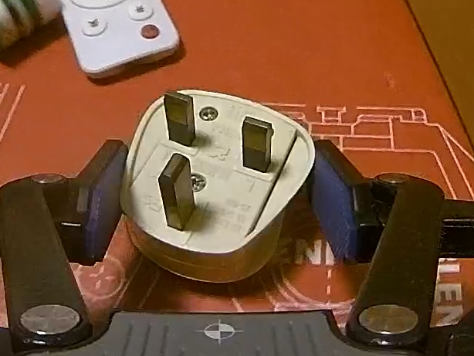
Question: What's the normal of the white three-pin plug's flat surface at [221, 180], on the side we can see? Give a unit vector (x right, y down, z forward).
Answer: x=0.00, y=-0.53, z=-0.85

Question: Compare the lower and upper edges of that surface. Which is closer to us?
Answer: the lower edge

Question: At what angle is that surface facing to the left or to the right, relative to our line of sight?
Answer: to the left by 1°

